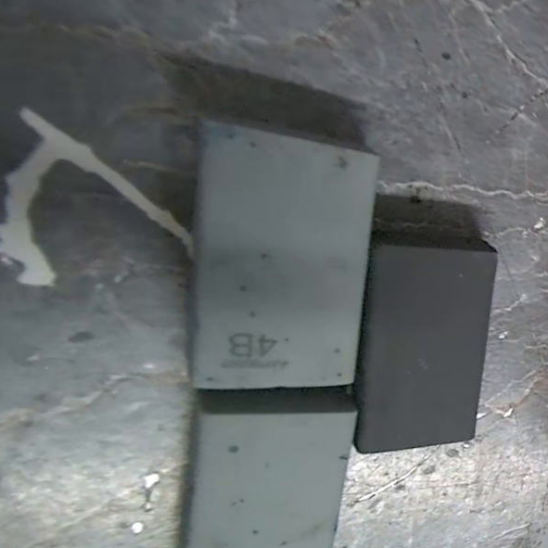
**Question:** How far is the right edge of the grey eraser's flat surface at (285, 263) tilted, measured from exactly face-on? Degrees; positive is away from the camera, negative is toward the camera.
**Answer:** 7

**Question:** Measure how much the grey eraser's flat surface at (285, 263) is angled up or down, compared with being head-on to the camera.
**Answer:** Down by 18°

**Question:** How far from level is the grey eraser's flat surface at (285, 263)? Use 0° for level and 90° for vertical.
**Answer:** 1°

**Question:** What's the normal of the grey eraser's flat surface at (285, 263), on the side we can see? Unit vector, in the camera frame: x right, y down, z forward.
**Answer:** (0.11, 0.32, -0.94)

